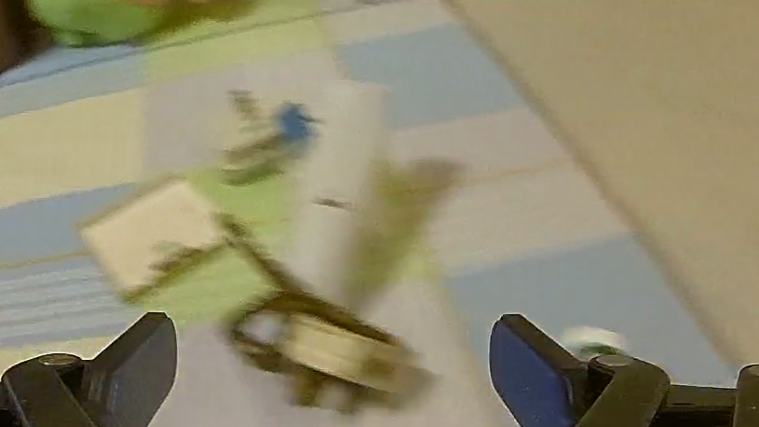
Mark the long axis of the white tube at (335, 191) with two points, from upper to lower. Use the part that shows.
(359, 81) and (311, 301)
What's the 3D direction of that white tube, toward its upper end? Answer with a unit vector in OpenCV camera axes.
[0.16, -0.88, 0.45]
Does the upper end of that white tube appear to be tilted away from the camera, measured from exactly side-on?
yes
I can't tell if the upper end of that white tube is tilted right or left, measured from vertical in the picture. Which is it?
right
